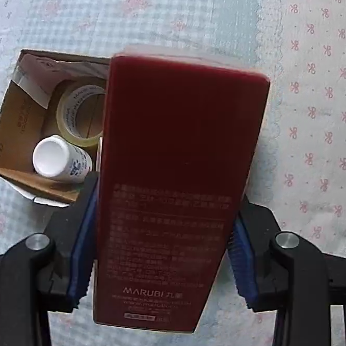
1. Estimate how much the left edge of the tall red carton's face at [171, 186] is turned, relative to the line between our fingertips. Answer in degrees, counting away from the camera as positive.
4
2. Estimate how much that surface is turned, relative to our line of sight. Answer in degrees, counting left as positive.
2
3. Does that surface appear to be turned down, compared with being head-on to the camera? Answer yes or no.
Yes
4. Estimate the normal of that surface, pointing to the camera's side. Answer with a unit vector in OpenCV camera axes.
x=-0.02, y=0.43, z=-0.90
